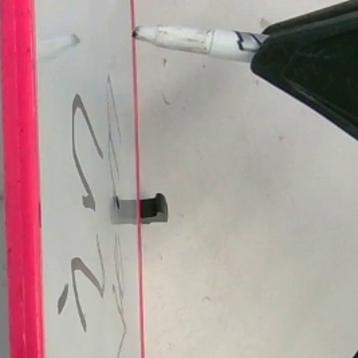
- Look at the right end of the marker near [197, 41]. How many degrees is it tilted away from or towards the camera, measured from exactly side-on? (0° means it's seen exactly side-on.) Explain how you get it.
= Ends: right [263, 49]; left [133, 32]
Axis, left to right (right, down, forward): [0.98, 0.19, -0.07]
Result: 5 deg towards
